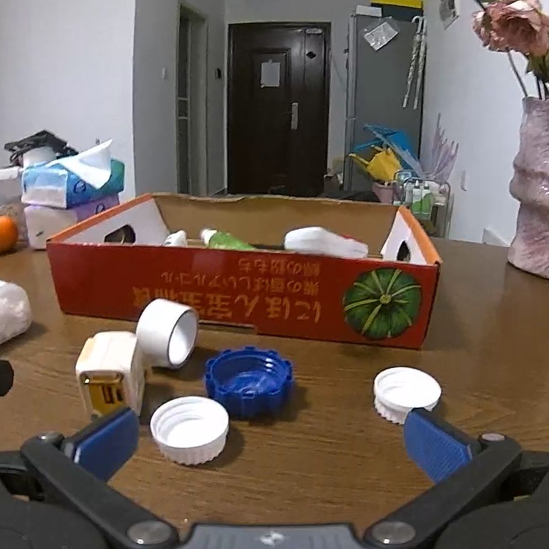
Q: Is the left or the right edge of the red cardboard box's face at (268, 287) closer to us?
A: Right.
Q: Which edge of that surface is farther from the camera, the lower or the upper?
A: Lower.
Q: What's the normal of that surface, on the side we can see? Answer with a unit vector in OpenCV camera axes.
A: x=-0.16, y=0.40, z=-0.90
